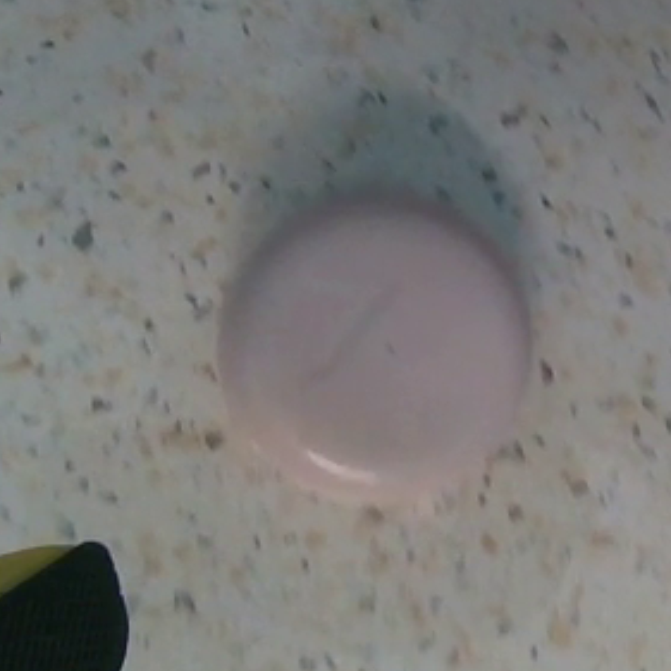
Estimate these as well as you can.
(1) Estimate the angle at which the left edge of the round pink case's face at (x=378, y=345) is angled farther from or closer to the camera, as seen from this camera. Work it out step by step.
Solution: Normal (right, down, forward): [0.03, -0.04, -1.00]
Result: Closer to the camera by 4°
